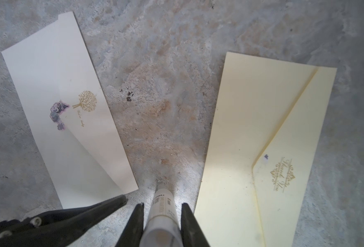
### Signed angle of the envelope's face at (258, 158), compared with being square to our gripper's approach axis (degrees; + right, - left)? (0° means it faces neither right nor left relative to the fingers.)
-8

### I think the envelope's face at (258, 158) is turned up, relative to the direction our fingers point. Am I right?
Yes

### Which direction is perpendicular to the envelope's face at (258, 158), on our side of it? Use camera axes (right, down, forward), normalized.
x=0.04, y=0.00, z=-1.00

